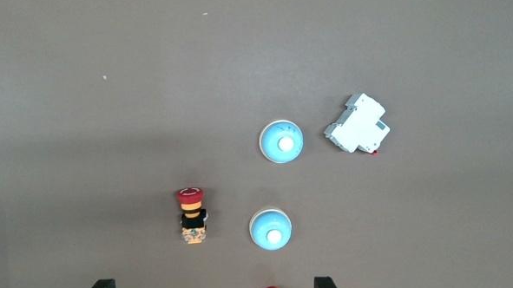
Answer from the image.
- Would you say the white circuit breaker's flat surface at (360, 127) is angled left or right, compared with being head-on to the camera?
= Right
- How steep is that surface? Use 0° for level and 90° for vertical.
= 1°
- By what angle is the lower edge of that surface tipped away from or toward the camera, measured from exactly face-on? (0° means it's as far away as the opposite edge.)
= 4° away
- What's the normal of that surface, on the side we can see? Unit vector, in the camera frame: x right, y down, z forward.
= x=0.11, y=0.11, z=-0.99
